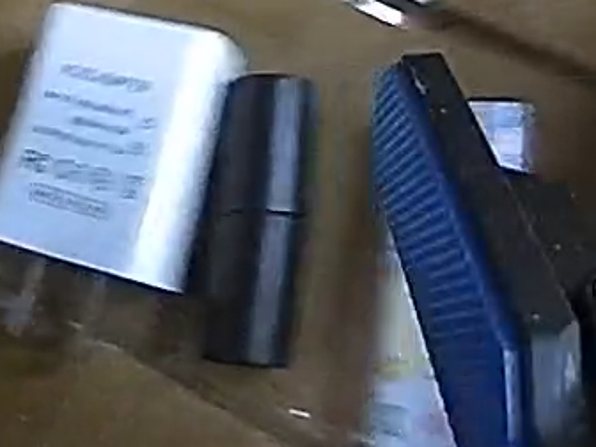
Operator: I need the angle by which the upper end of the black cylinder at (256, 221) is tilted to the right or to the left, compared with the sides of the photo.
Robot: 8° to the right
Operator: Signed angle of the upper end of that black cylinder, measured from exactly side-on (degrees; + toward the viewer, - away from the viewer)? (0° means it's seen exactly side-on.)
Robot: 0
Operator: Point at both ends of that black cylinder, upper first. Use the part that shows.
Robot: (274, 73) and (235, 367)
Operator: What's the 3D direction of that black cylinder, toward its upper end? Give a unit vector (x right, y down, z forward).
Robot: [0.11, -0.99, 0.01]
